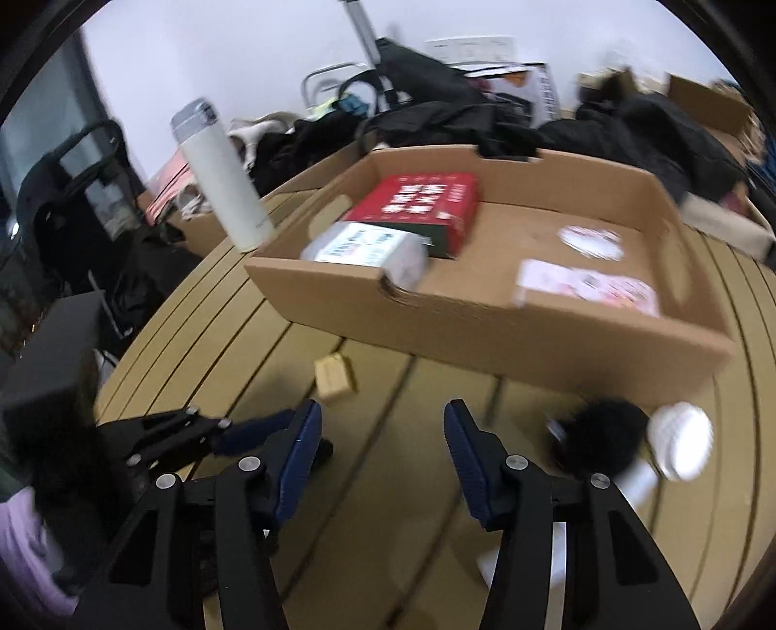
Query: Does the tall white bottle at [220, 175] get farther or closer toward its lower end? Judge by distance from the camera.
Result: Farther.
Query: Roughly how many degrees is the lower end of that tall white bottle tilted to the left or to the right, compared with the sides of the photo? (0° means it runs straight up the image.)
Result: 26 degrees right.
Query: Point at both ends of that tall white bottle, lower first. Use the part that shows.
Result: [257, 247] and [187, 104]
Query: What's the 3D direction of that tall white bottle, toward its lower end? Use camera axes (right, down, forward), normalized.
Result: (0.20, 0.67, 0.72)
